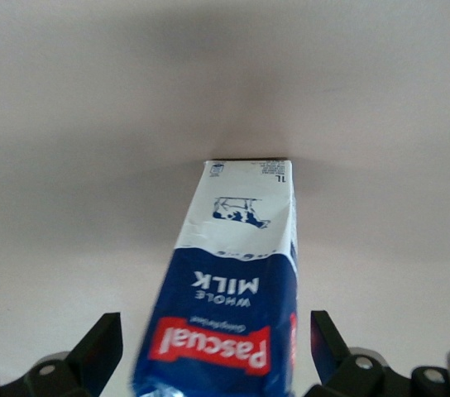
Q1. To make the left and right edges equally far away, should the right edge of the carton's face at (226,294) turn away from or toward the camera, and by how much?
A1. turn it away from the camera by 3 degrees

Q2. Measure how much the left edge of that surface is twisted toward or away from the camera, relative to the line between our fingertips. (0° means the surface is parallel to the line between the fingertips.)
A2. away by 1 degree

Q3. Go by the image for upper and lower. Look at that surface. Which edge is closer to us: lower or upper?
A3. lower

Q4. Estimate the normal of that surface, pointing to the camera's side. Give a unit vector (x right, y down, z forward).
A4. (-0.05, -0.79, -0.62)

